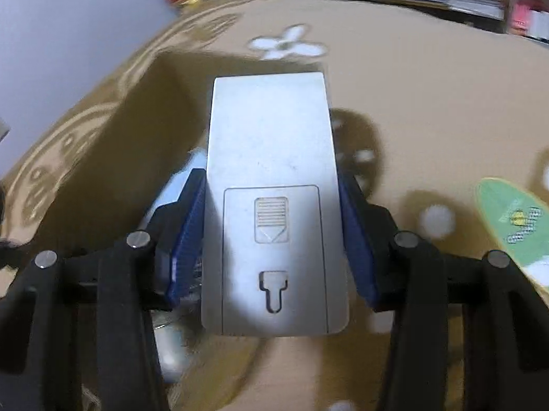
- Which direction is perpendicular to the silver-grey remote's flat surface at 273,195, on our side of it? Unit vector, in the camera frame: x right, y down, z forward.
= (-0.04, -0.23, -0.97)
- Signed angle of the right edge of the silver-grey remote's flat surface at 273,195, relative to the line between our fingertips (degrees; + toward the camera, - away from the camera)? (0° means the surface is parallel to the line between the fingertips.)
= 3
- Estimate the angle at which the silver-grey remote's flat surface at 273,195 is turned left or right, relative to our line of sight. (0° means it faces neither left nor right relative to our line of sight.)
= 2° left
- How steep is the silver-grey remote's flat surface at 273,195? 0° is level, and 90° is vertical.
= 18°
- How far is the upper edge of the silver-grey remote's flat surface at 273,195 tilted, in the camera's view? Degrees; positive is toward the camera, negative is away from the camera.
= -15
